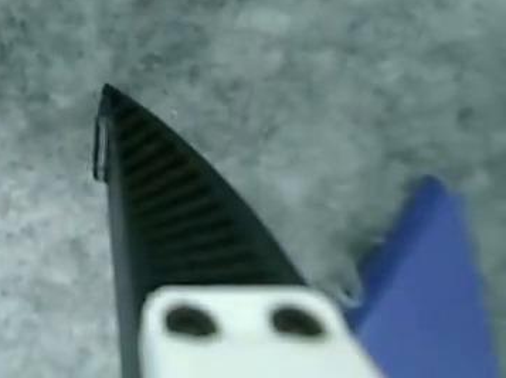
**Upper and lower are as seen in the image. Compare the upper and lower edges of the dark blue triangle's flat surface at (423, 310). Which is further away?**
Lower.

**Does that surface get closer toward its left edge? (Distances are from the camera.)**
Yep.

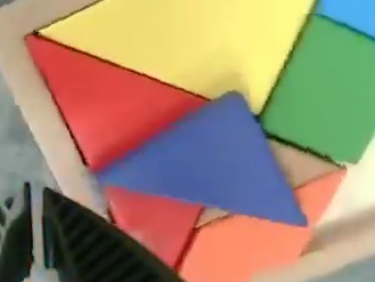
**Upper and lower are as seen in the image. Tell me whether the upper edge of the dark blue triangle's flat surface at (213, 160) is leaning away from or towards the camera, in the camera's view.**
Towards.

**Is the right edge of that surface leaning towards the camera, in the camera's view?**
Nope.

